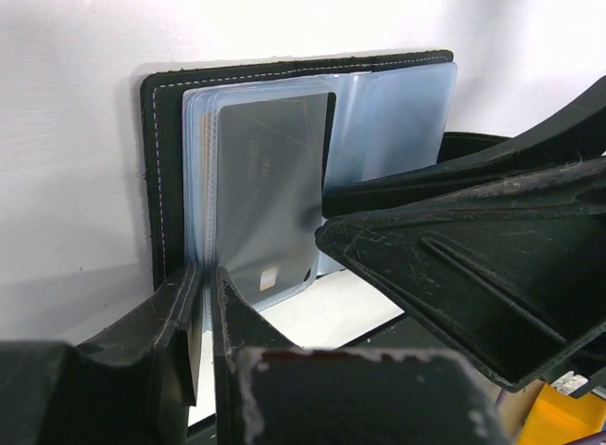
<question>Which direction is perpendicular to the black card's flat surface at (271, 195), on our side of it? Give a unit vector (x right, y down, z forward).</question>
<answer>(0.68, 0.36, -0.64)</answer>
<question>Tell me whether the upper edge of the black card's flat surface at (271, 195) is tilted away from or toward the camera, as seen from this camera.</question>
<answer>toward</answer>
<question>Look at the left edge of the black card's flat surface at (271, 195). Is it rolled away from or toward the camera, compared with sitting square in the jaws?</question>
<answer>toward</answer>
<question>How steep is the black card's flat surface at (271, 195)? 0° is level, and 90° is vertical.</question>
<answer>2 degrees</answer>
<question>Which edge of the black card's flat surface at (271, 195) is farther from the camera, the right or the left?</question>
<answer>right</answer>
